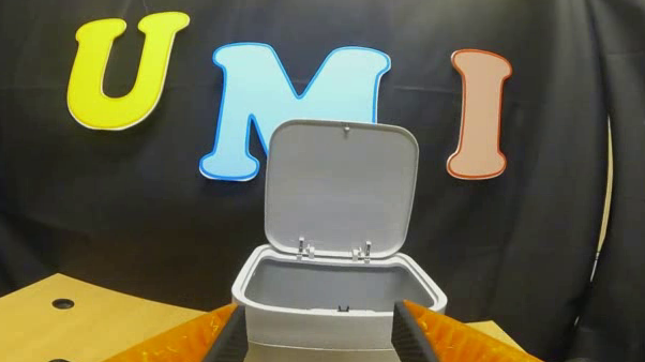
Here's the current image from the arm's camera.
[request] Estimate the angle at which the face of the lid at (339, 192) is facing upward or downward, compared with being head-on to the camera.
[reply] 16° down.
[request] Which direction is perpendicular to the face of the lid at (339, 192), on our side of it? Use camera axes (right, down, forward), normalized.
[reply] x=0.04, y=0.24, z=-0.97
